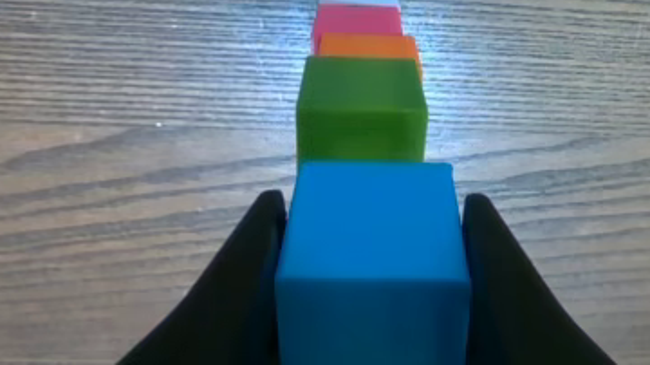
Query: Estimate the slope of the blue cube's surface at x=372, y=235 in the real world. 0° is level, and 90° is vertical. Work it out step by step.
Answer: Normal (right, down, forward): x=-0.03, y=-0.73, z=-0.68
Up: x=-0.05, y=0.53, z=-0.84
Result: 79 degrees
